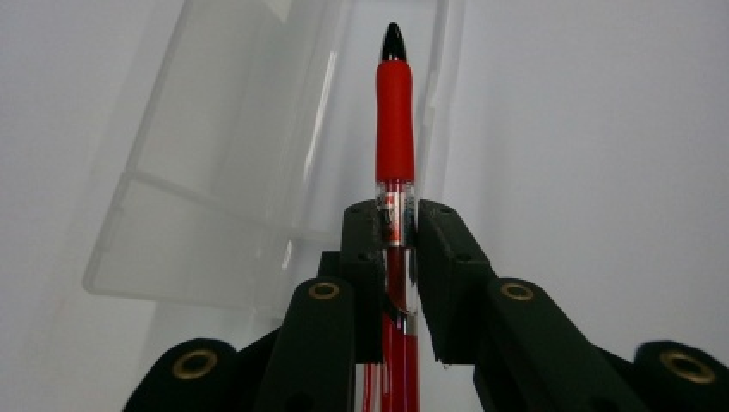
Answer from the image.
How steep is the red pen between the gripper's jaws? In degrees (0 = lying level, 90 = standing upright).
6°
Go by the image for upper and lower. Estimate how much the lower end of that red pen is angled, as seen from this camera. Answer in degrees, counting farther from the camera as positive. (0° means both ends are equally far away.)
-11
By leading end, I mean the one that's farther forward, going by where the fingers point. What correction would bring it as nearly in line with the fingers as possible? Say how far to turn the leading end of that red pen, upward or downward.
turn it 62° down
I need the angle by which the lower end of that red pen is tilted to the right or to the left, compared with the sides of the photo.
2° right
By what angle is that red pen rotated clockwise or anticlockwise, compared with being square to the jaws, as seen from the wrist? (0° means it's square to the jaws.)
2° anticlockwise
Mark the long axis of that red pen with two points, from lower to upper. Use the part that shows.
[405, 411] and [389, 23]
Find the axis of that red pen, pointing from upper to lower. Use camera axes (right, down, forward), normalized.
(0.02, 0.98, -0.18)
